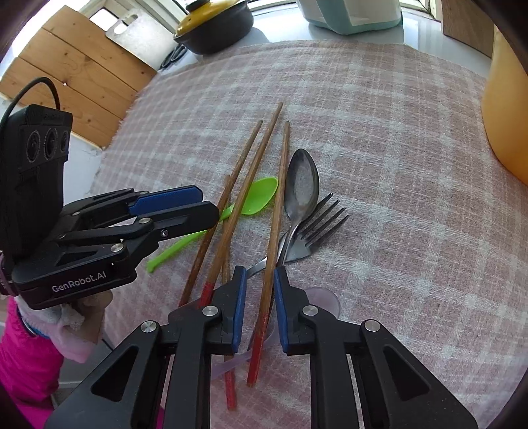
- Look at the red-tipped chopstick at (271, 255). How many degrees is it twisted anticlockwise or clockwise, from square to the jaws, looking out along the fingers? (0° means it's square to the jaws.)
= Clockwise by 9 deg
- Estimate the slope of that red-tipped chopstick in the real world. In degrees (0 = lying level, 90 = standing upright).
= 2 deg
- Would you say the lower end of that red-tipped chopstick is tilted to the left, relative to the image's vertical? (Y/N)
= Y
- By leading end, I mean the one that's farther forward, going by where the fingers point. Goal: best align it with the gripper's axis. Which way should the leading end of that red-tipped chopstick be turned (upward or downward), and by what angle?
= Turn it downward by 62 deg
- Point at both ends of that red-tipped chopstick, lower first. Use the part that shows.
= (250, 387) and (288, 121)
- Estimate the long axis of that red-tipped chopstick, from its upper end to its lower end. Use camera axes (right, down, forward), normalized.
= [-0.14, 0.96, -0.26]
